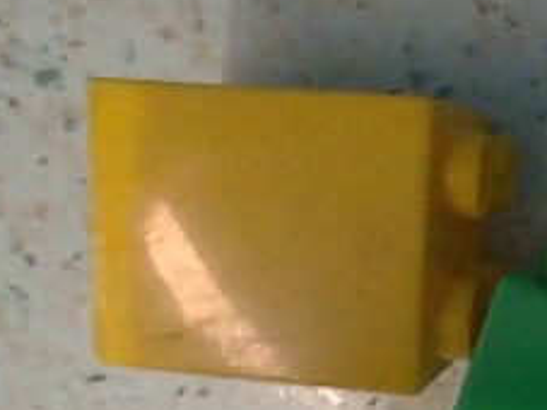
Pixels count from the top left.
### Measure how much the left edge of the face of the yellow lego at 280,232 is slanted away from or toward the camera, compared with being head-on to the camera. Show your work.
Normal (right, down, forward): (-0.39, 0.06, -0.92)
Result: away by 23 degrees

